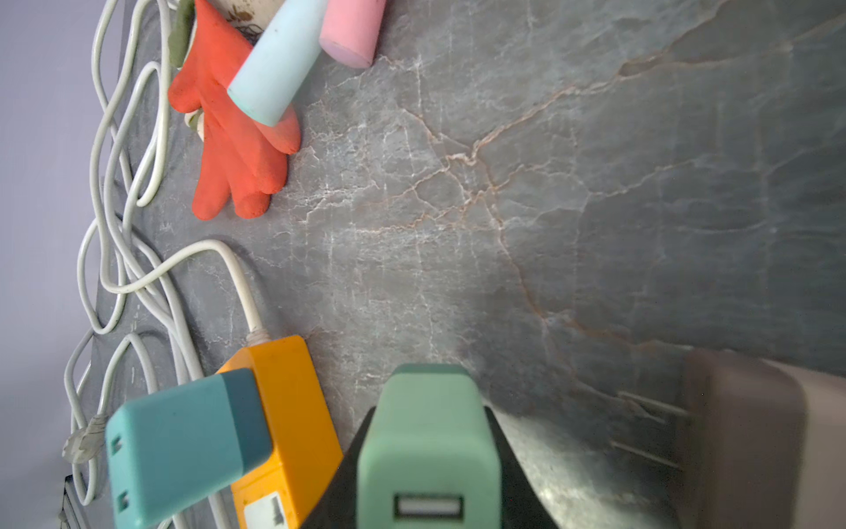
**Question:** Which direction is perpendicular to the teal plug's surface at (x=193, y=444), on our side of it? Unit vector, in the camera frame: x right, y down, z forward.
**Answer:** x=0.72, y=-0.52, z=-0.47

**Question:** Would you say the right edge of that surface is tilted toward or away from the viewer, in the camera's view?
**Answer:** away

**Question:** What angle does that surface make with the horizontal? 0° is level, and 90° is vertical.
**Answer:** 89°

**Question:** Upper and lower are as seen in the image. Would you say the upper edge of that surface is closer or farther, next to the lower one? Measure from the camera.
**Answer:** farther

